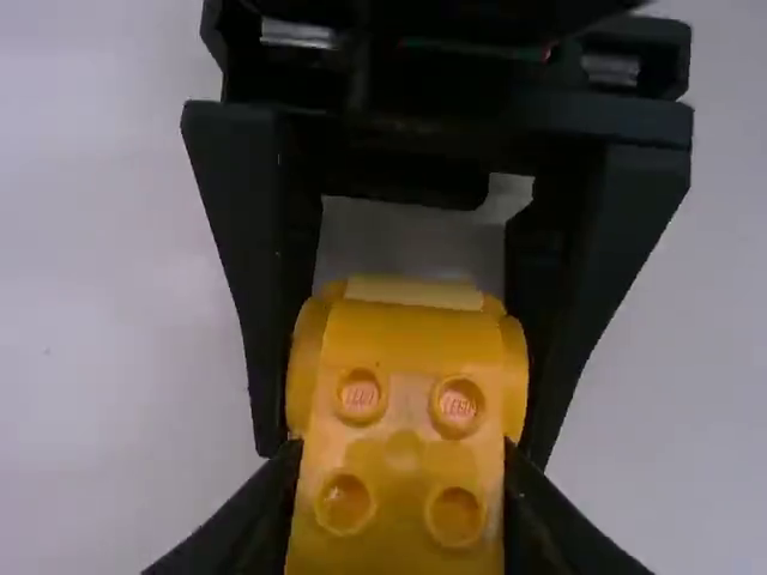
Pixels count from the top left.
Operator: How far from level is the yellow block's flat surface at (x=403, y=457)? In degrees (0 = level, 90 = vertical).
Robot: 5 degrees.
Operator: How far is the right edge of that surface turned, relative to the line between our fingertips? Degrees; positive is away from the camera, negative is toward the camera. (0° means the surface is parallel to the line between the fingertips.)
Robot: 2
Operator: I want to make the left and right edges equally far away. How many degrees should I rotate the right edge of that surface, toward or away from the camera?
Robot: Turn it 3 degrees toward the camera.
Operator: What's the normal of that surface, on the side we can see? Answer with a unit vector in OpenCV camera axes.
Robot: x=0.01, y=-0.34, z=-0.94
